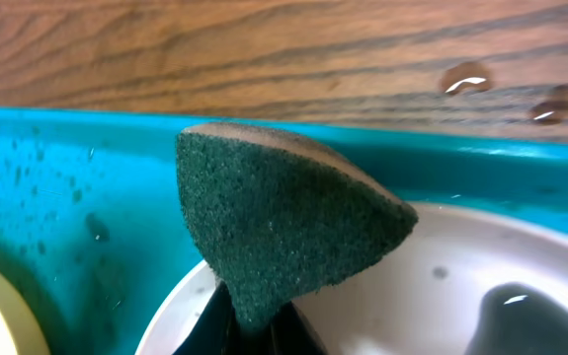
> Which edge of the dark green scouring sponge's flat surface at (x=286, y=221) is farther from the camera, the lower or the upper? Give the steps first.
Normal (right, down, forward): x=-0.08, y=0.12, z=-0.99
Result: lower
